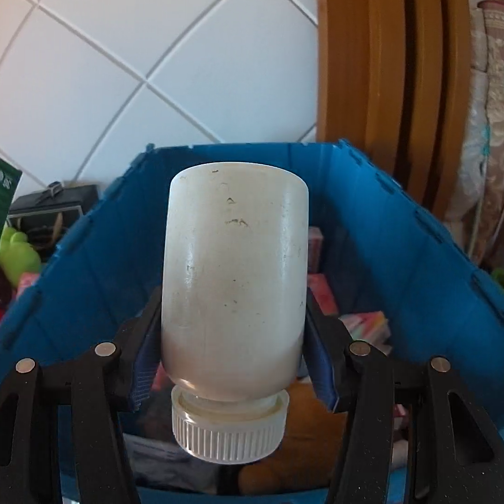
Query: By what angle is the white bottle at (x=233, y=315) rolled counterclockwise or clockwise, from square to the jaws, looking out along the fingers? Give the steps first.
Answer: Ends: upper (x=242, y=162); lower (x=222, y=464)
Axis, lower to upper (right, down, forward): x=0.06, y=-1.00, z=0.03
Fingers: x=-0.07, y=-0.37, z=0.93
Result: 4° clockwise
